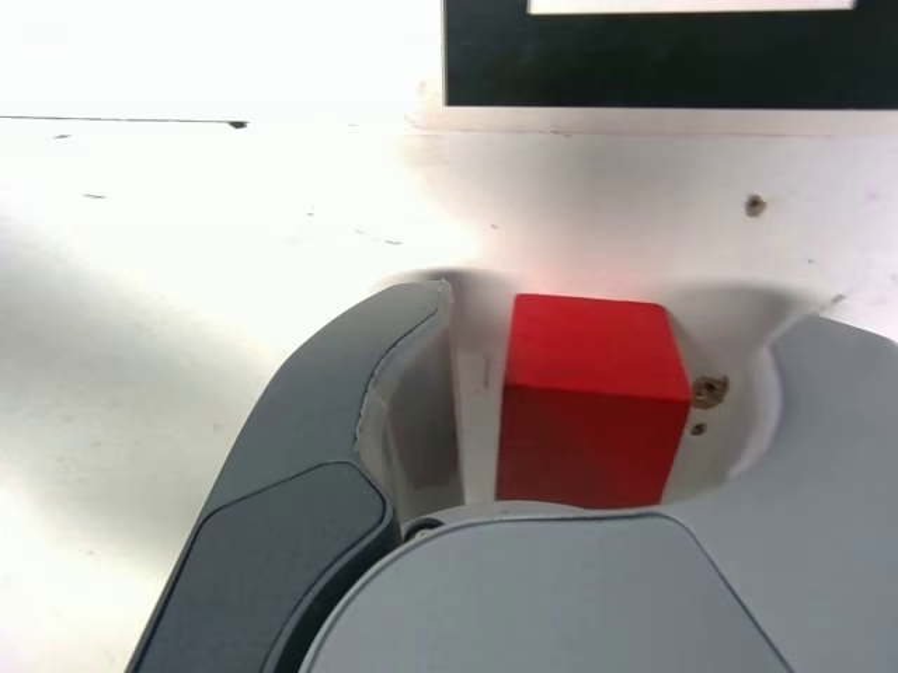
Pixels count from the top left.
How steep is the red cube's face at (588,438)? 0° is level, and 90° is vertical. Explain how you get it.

Normal (right, down, forward): (-0.17, 0.51, -0.84)
Up: (-0.15, 0.54, -0.83)
Result: 2 deg

